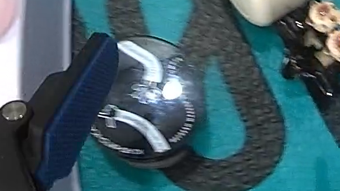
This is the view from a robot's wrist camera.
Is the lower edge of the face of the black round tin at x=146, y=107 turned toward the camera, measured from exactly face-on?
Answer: yes
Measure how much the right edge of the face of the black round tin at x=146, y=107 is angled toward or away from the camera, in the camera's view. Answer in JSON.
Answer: {"direction": "toward", "degrees": 6}
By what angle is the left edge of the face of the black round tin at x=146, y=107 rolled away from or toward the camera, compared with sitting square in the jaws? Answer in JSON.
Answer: {"direction": "toward", "degrees": 7}
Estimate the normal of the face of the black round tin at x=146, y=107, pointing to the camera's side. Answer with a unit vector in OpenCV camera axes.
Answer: [-0.04, -0.21, -0.98]
